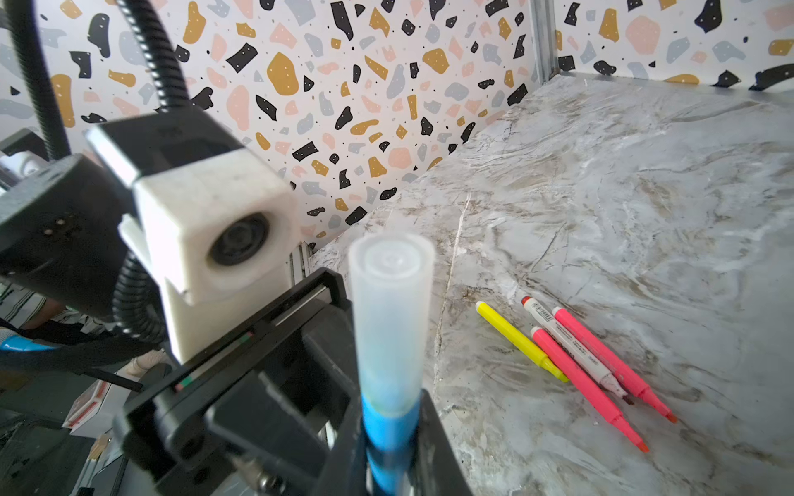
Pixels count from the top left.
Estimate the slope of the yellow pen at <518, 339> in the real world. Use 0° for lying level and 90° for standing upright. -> 1 degree
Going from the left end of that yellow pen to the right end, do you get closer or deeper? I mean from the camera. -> closer
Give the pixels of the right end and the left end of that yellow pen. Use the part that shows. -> <567, 382> and <476, 303>
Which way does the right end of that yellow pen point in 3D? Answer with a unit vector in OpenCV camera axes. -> x=0.50, y=0.44, z=-0.74
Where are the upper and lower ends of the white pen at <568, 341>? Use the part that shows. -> <524, 297> and <623, 397>
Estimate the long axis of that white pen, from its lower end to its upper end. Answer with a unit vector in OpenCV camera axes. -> x=-0.36, y=-0.54, z=0.76
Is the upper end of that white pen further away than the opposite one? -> yes
